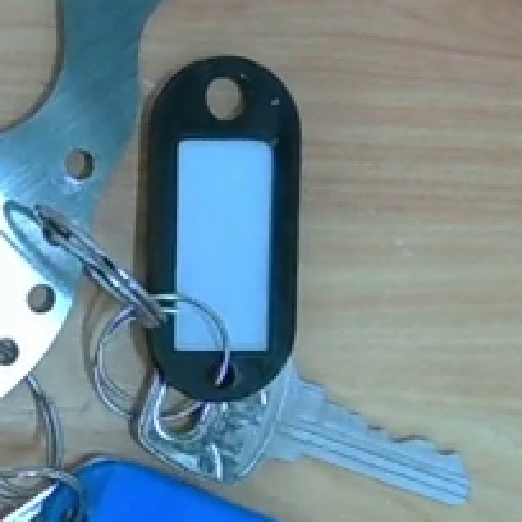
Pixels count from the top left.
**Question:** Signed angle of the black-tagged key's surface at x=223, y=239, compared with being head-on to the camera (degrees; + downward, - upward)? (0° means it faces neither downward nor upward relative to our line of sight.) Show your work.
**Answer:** Normal (right, down, forward): [0.37, 0.01, -0.93]
Result: -1

